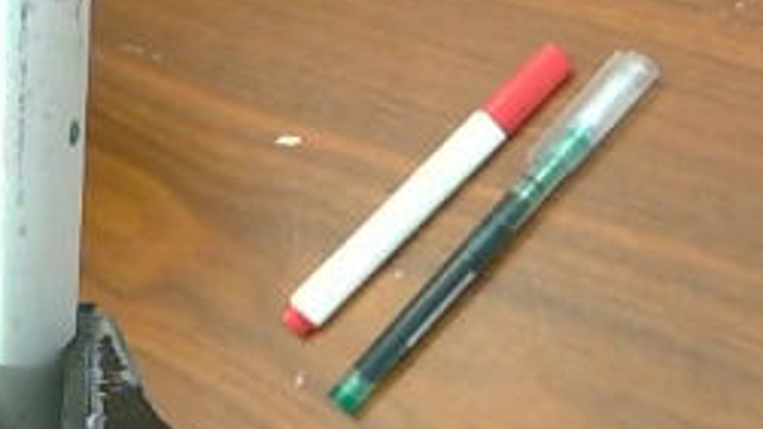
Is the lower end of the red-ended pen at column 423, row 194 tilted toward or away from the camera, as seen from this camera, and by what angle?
Toward by 5°.

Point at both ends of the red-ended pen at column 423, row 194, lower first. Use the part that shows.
column 290, row 328 and column 562, row 51

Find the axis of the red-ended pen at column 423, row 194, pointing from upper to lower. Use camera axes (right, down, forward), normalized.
[-0.69, 0.72, -0.05]

